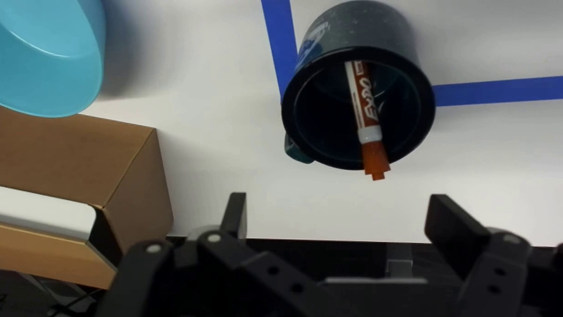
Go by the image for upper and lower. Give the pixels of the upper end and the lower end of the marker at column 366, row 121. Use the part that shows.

column 354, row 59 and column 378, row 180

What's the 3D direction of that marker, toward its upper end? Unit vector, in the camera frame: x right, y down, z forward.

[-0.17, -0.98, 0.10]

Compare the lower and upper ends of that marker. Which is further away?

The upper end.

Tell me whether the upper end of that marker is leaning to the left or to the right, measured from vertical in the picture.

To the left.

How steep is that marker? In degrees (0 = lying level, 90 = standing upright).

47°.

